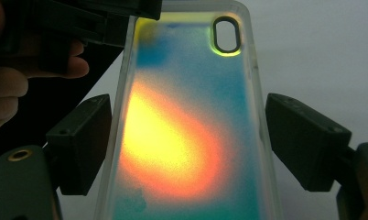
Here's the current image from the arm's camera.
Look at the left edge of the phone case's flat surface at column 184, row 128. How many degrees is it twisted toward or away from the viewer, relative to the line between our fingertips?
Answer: 0 degrees
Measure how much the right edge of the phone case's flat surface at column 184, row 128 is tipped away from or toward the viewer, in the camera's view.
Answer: 3 degrees away
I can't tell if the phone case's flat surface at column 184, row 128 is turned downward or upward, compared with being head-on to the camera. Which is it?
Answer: up
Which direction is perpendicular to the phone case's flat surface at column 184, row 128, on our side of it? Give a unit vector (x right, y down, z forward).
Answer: [0.05, -0.43, -0.90]
